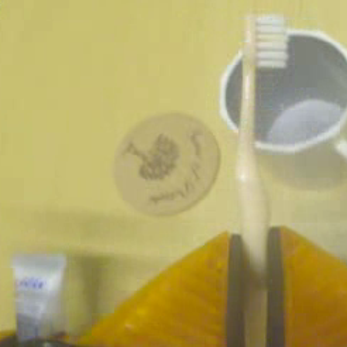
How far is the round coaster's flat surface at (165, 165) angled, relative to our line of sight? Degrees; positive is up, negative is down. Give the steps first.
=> Normal (right, down, forward): [-0.42, -0.26, -0.87]
Result: 18
